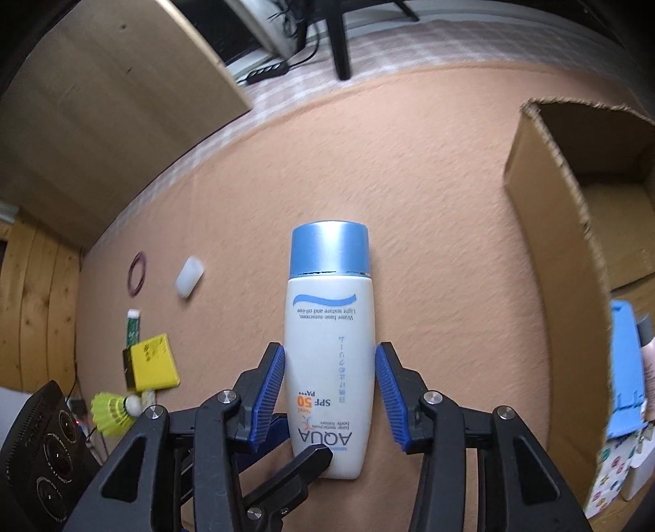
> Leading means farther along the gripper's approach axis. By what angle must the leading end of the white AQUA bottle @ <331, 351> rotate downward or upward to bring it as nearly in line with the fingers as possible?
Turn it 66 degrees downward.
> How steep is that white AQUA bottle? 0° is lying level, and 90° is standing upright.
4 degrees.
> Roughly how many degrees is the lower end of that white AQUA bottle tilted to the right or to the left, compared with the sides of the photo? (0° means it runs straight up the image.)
2 degrees to the right.
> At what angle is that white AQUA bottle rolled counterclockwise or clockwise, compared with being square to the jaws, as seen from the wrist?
2 degrees counterclockwise.
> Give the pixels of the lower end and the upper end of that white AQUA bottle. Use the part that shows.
<334, 479> and <327, 221>
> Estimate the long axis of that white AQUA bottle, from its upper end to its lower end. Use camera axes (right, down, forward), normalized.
x=0.03, y=0.97, z=-0.23
